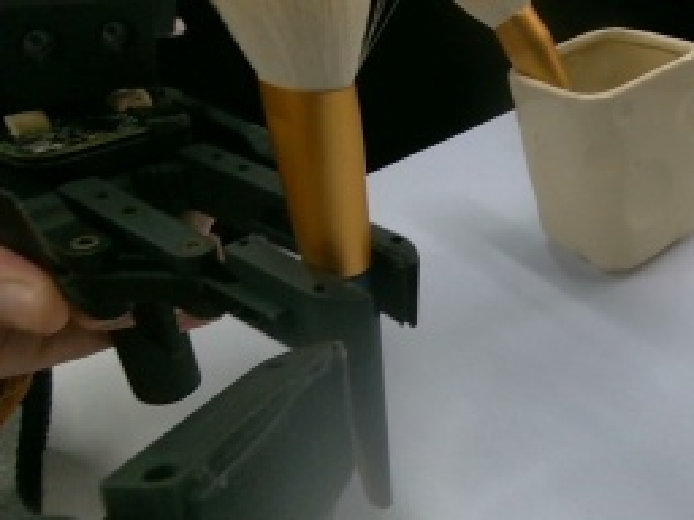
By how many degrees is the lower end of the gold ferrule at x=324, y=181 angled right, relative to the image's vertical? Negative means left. 12
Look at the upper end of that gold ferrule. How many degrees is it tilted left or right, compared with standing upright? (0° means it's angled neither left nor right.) 13° right
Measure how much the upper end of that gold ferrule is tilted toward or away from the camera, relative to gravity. 7° toward the camera
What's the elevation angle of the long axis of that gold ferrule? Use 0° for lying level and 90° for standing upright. 76°
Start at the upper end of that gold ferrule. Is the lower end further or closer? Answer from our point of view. Further
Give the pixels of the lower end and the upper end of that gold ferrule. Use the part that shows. x=344, y=276 and x=303, y=78
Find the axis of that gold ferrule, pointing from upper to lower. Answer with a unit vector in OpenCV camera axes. (0.14, 0.80, 0.58)
